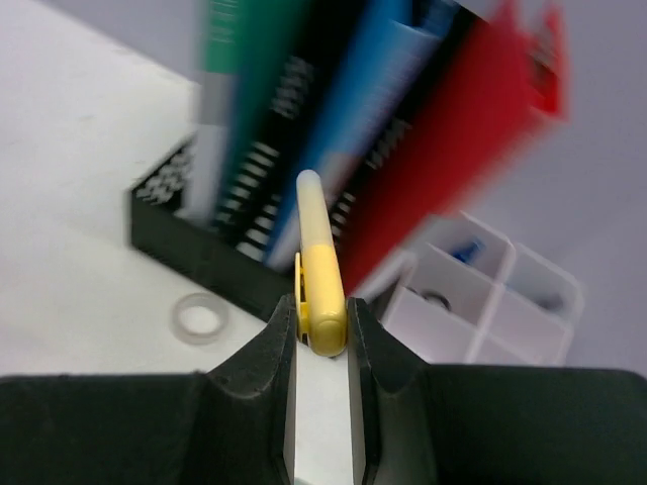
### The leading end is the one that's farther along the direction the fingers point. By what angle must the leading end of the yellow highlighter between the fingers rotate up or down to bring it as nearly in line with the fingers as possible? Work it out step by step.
Ends: upper 307,170; lower 327,356
Axis, lower to upper (right, down, forward): (-0.08, -0.60, 0.80)
Fingers: (0.00, -0.74, 0.67)
Result: Turn it 11 degrees up

